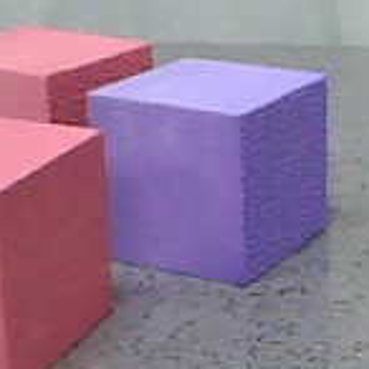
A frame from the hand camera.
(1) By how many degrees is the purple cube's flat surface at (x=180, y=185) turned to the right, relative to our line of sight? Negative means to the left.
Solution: -35
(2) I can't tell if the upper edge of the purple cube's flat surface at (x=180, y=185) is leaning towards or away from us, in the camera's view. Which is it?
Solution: Towards
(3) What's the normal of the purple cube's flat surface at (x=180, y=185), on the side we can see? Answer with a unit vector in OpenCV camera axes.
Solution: [-0.54, 0.30, -0.79]
